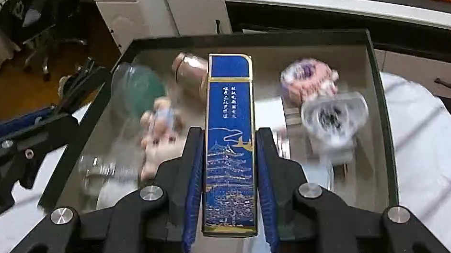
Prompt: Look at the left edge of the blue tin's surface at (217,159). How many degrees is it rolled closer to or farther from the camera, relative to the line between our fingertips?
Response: farther by 1 deg

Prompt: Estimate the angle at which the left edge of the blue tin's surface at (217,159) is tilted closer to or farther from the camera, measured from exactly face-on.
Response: farther by 2 deg

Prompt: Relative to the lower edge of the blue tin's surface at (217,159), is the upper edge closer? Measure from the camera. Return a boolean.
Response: false

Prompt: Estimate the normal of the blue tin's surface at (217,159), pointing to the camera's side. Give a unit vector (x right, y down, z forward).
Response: (-0.01, -0.42, -0.91)

